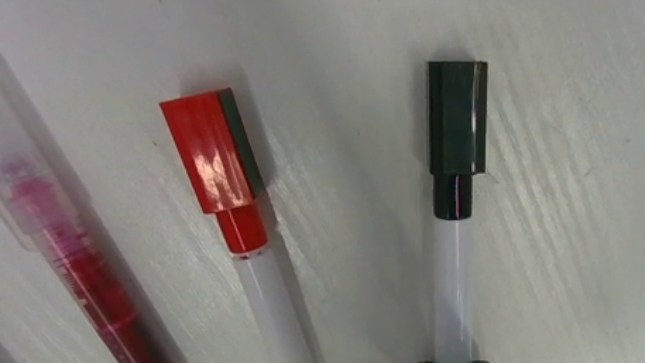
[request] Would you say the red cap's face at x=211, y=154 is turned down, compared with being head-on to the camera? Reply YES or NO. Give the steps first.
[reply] Normal (right, down, forward): x=-0.11, y=0.20, z=-0.97
Result: YES
